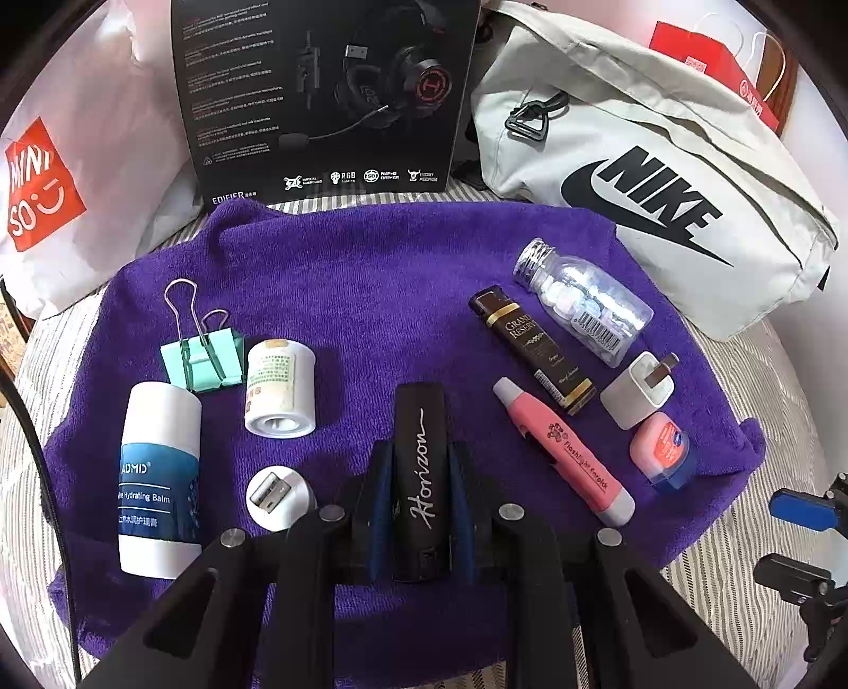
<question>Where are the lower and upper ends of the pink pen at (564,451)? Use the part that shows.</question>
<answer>(627,522) and (498,381)</answer>
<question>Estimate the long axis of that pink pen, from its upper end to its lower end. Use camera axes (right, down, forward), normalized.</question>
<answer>[0.64, 0.67, -0.38]</answer>
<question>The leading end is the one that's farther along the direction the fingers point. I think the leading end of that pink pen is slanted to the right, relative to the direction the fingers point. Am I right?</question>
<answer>nope</answer>
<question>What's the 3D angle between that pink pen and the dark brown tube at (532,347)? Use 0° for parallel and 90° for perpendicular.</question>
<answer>4 degrees</answer>
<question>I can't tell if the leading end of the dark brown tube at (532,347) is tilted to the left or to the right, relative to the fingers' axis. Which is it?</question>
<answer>left</answer>
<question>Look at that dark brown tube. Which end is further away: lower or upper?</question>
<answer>upper</answer>
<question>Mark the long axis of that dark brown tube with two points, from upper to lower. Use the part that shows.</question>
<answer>(477,291) and (585,405)</answer>
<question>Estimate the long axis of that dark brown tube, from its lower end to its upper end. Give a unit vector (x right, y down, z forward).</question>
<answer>[-0.59, -0.69, 0.42]</answer>
